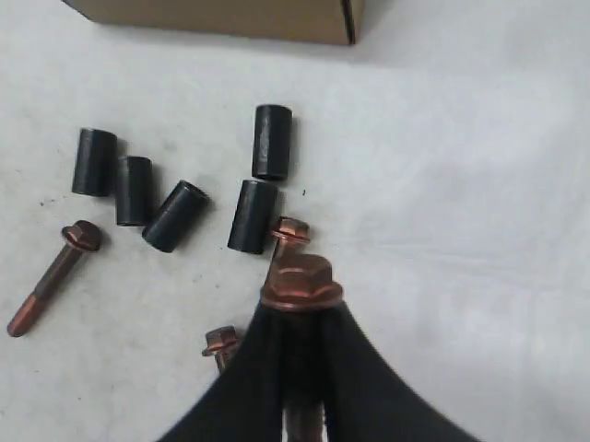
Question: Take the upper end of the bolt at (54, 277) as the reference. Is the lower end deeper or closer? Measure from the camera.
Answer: deeper

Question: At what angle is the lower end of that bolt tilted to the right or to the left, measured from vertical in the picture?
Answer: left by 35 degrees

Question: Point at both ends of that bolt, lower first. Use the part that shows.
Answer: (13, 336) and (91, 223)

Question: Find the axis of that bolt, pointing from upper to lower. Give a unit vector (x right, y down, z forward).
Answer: (-0.60, 0.78, 0.17)

